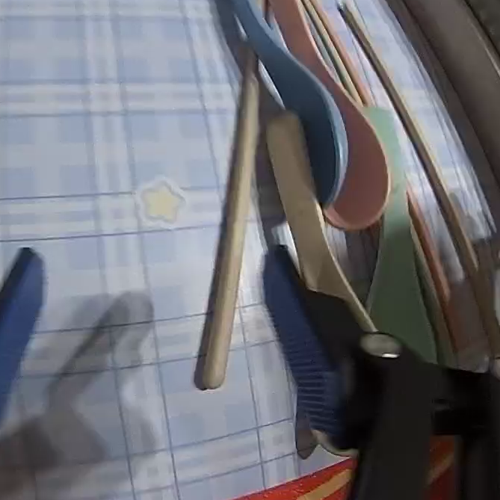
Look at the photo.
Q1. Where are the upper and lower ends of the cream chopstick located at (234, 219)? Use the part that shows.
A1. (254, 47) and (206, 389)

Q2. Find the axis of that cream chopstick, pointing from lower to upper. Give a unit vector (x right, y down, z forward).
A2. [0.12, -0.97, 0.23]

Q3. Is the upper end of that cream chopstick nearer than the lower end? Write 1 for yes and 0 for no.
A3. 0

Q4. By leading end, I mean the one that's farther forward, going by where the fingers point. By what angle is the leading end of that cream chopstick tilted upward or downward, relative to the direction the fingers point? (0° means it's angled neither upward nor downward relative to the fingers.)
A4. Up by 50 deg

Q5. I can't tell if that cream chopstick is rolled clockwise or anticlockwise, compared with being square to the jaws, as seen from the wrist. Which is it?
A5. Clockwise

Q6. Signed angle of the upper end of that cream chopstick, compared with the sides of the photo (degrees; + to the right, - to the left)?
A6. 8

